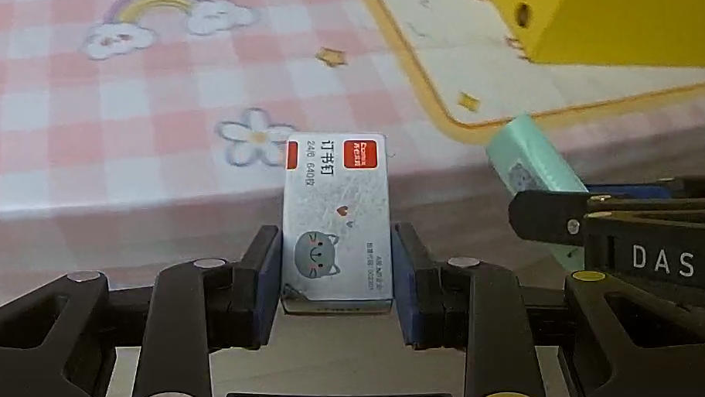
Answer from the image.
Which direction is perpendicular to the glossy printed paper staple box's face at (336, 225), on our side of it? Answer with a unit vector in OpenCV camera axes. [0.01, -0.39, -0.92]
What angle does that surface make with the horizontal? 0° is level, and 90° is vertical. 17°
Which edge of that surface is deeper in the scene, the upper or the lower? upper
